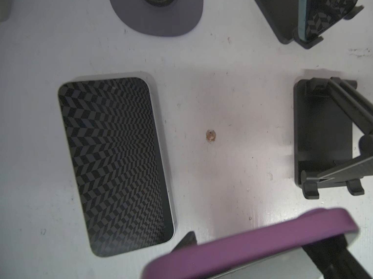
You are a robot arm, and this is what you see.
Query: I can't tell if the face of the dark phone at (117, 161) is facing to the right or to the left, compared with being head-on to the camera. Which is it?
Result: Left.
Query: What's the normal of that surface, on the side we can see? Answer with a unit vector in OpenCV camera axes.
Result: (-0.19, 0.01, -0.98)
